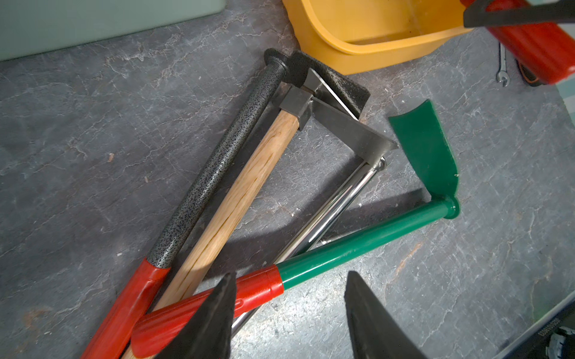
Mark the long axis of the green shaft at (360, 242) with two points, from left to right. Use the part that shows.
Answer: (281, 278) and (452, 201)
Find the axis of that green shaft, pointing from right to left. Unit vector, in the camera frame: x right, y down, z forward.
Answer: (-0.92, 0.24, -0.32)
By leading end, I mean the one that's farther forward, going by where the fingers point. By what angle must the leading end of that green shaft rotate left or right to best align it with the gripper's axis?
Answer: Turn it left by 67 degrees
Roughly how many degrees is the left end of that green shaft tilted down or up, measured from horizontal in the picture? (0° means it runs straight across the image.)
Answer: Down by 24 degrees
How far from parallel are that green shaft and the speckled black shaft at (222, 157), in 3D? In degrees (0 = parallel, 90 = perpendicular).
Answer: 45 degrees
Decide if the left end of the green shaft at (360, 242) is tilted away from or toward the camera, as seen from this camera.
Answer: Toward
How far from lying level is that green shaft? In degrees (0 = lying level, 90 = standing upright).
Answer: 5 degrees
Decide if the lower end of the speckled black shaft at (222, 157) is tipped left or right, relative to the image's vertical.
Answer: Left
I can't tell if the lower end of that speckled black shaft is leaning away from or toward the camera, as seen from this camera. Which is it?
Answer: Toward
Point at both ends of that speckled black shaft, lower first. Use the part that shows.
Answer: (154, 266) and (282, 60)
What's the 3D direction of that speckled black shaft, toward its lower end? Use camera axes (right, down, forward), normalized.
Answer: (-0.48, 0.85, -0.19)
